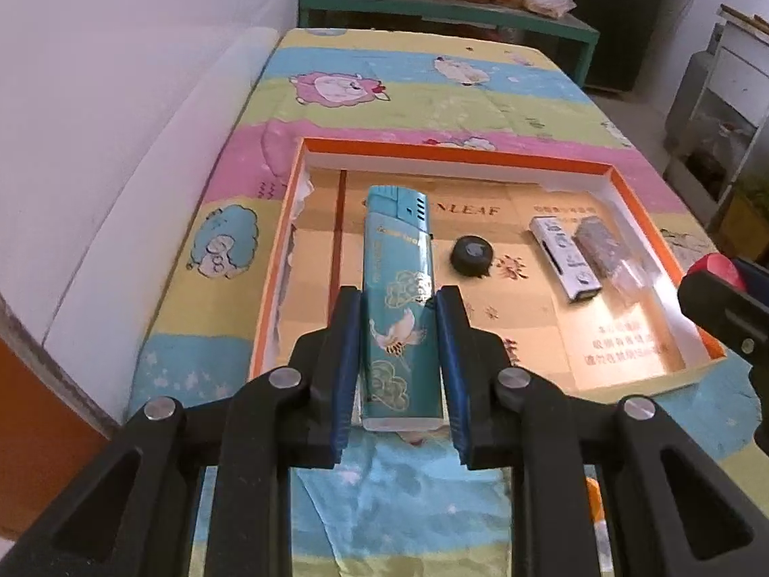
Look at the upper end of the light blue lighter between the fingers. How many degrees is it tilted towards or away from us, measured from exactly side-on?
26 degrees away
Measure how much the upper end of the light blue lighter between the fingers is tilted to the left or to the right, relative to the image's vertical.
2 degrees left
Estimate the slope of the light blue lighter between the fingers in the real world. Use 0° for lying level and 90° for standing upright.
11 degrees
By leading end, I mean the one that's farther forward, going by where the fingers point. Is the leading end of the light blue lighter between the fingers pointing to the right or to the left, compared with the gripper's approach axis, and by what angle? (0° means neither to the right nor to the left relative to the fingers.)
2 degrees left
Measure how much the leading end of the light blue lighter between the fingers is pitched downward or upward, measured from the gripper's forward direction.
35 degrees up
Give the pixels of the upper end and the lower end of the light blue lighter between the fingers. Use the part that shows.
(397, 184) and (403, 431)
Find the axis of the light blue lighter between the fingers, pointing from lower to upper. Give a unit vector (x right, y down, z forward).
x=0.00, y=-0.90, z=0.44
